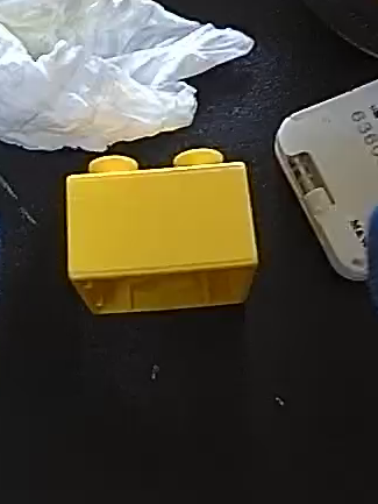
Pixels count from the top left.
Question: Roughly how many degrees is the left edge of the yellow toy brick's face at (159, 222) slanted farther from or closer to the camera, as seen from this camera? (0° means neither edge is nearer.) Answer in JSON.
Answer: {"direction": "farther", "degrees": 2}

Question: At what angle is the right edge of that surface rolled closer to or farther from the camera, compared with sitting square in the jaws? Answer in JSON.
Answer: {"direction": "closer", "degrees": 1}

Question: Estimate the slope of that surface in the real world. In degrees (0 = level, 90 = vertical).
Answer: 1 degree.

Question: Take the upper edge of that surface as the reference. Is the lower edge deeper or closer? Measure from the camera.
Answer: Closer.

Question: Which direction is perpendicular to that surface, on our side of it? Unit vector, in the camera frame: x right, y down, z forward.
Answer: x=0.00, y=-0.25, z=-0.97

